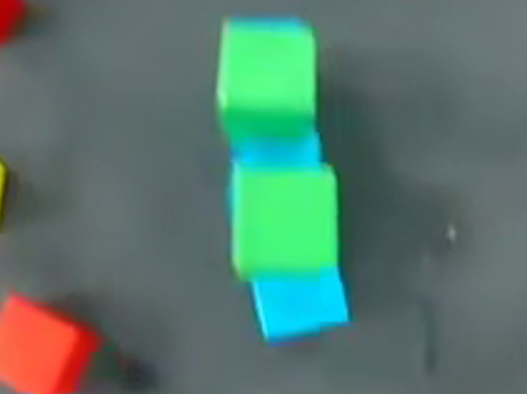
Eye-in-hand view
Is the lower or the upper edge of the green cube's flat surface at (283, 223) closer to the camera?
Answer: lower
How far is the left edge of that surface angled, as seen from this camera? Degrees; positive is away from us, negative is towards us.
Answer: -5
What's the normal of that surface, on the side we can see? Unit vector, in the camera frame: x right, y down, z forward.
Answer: x=0.05, y=-0.27, z=-0.96
